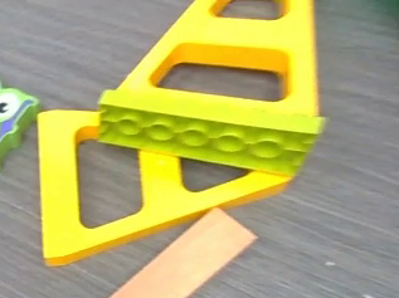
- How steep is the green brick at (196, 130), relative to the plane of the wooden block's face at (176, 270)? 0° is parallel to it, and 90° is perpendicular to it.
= 2 deg.
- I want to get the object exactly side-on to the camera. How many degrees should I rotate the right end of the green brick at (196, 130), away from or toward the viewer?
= Turn it 3 deg away from the viewer.
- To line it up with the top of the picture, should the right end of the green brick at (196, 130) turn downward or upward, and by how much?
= Turn it 11 deg up.
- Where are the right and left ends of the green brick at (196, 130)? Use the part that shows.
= (311, 153) and (96, 110)
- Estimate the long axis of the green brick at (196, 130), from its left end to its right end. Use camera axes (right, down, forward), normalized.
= [0.96, 0.29, -0.03]
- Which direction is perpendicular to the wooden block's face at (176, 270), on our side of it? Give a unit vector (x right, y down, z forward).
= [0.09, -0.49, -0.87]
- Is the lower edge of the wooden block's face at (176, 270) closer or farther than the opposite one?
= Closer.
